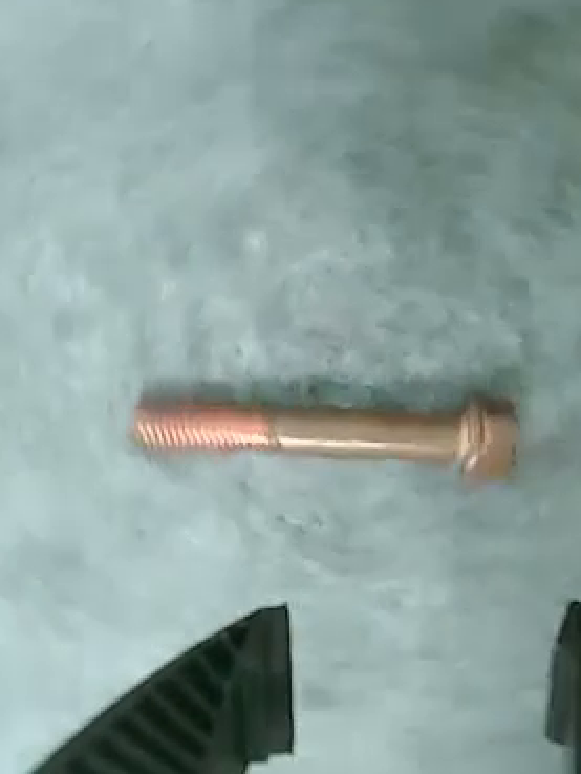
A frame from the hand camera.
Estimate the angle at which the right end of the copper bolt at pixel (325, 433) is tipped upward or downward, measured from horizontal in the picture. down by 3 degrees
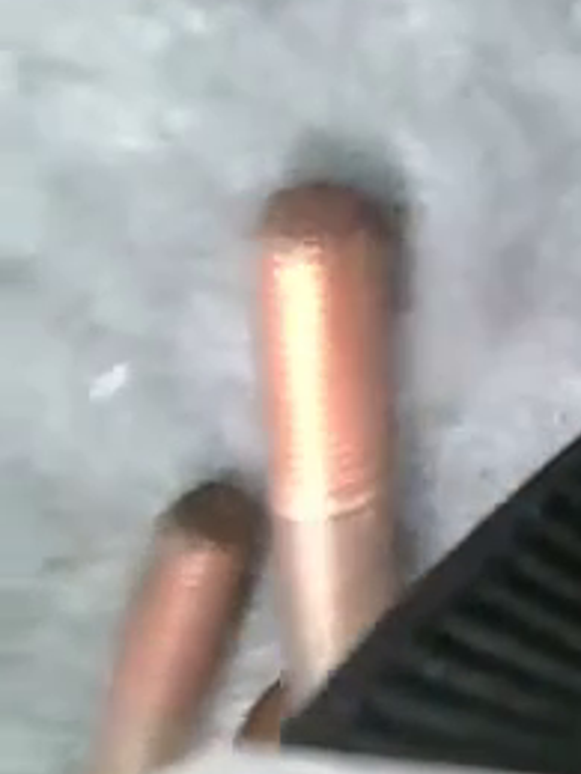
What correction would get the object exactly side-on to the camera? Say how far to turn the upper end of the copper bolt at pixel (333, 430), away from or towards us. turn it away from us by 44 degrees
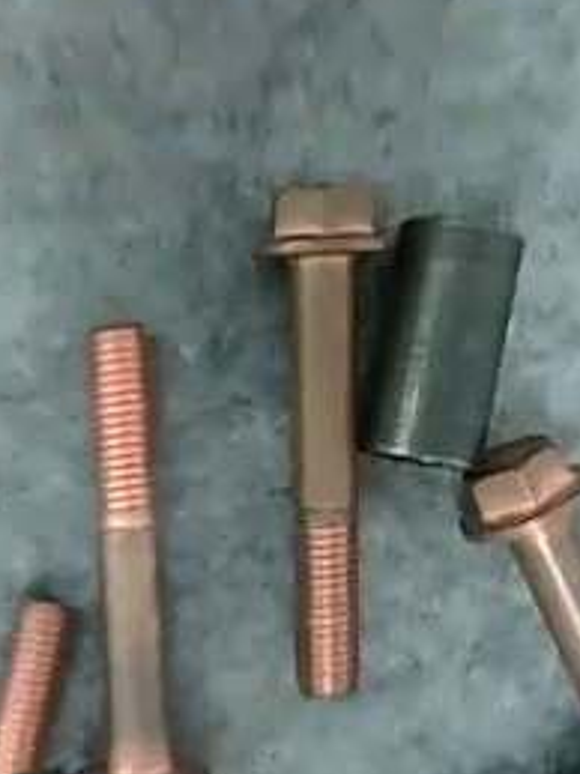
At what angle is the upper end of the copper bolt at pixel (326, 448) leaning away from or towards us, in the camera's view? towards by 7 degrees
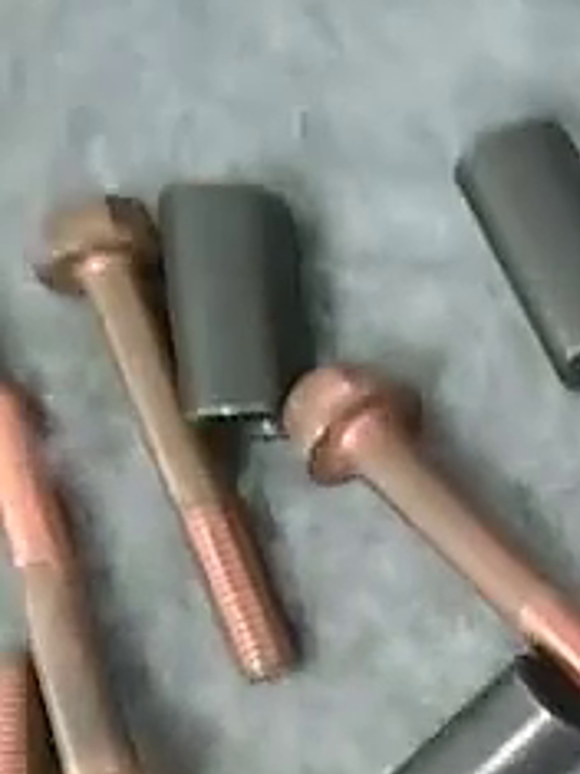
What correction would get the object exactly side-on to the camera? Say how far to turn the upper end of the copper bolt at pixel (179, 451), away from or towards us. turn it towards us by 16 degrees
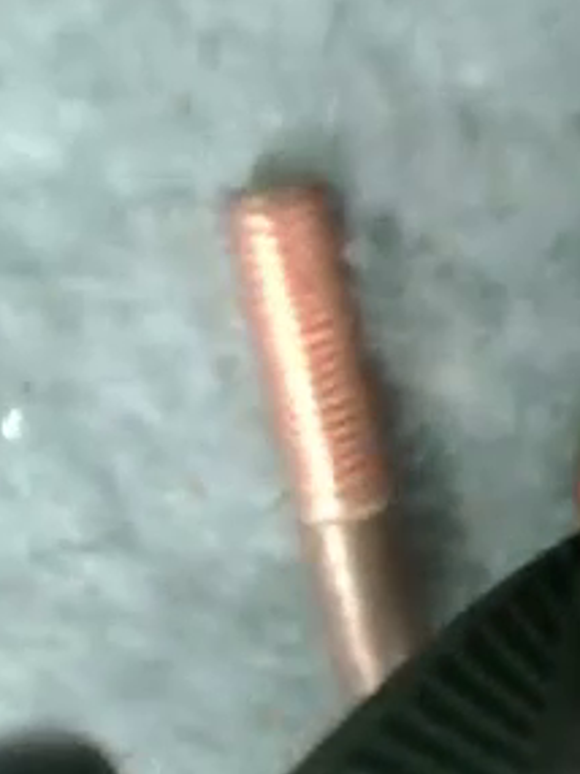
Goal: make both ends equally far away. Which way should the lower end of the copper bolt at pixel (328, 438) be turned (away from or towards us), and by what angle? turn it towards us by 24 degrees
